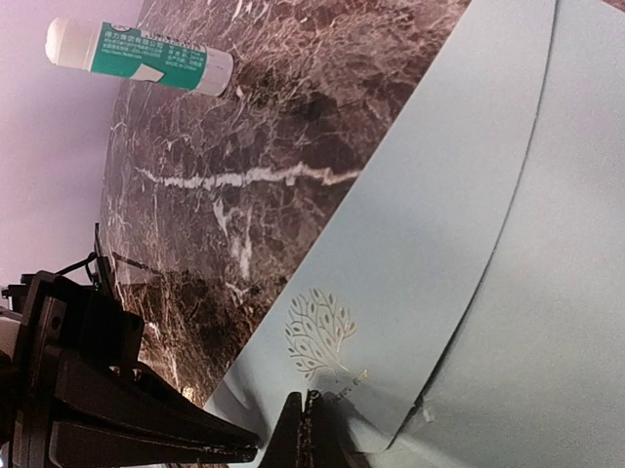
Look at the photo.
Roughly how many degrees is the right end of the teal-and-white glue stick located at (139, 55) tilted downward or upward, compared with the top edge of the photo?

Downward by 12 degrees

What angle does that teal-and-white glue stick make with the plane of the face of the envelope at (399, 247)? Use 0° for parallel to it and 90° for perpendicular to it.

90 degrees

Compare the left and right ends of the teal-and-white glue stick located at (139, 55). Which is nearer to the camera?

The left end

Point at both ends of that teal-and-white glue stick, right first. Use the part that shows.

(230, 78) and (45, 40)

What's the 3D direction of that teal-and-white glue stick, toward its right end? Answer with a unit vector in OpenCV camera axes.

x=0.74, y=0.02, z=0.67

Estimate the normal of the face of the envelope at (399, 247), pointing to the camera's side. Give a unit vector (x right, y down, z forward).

x=-0.74, y=-0.03, z=-0.67

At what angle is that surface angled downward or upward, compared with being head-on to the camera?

0 degrees

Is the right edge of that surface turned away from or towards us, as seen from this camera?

Towards us

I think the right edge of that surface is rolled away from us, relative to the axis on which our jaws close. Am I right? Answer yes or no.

No

